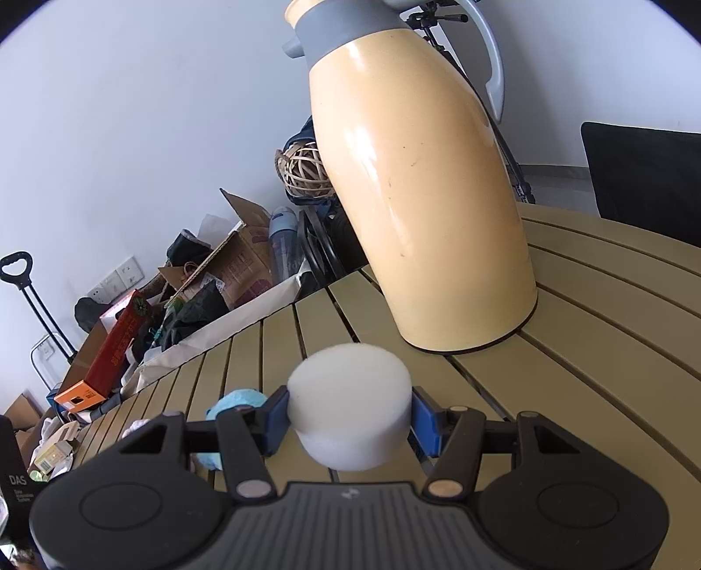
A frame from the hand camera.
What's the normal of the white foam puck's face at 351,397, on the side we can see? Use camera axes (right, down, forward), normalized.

(-0.10, -0.78, -0.61)

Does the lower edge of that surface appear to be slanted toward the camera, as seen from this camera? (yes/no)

yes

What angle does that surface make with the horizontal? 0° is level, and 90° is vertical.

24 deg

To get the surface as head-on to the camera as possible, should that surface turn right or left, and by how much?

turn it right by 7 deg

